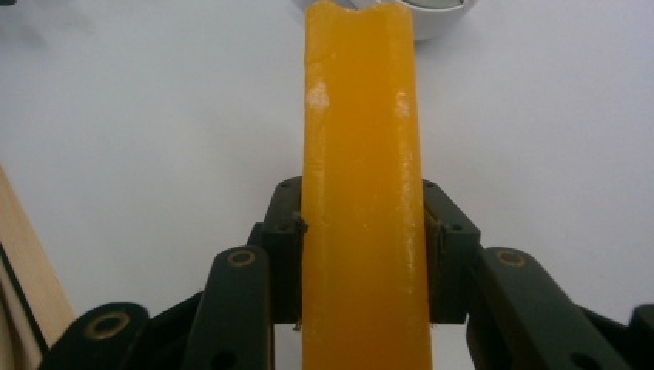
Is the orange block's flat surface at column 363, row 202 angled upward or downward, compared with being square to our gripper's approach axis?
up

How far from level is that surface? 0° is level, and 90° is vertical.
5°

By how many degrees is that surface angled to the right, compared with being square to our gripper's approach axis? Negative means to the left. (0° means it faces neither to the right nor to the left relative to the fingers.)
-4

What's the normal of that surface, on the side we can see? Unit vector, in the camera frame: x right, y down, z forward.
(-0.05, -0.18, -0.98)

